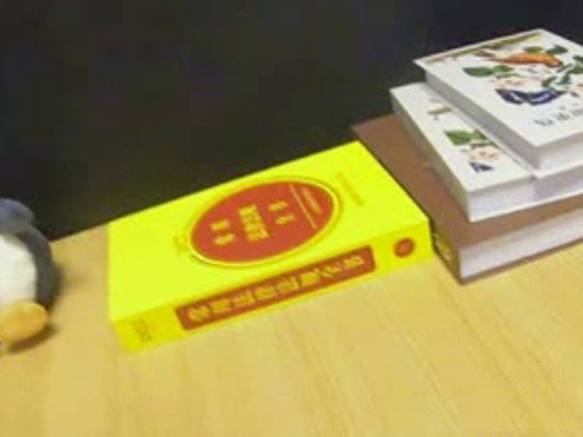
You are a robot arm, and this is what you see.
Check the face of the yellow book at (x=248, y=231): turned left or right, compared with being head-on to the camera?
left
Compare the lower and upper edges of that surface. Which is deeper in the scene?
upper
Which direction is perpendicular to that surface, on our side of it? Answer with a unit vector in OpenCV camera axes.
x=-0.24, y=-0.82, z=-0.52
